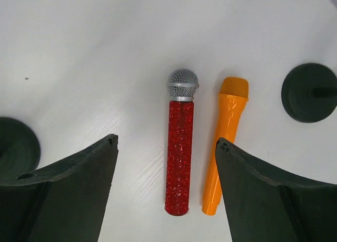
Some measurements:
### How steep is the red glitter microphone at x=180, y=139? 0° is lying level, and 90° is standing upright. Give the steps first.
Ends: upper x=183, y=69; lower x=176, y=215
Axis, lower to upper (right, down, forward): [0.03, -0.99, -0.17]
Up: [0.13, 0.10, -0.99]
Result: 4 degrees

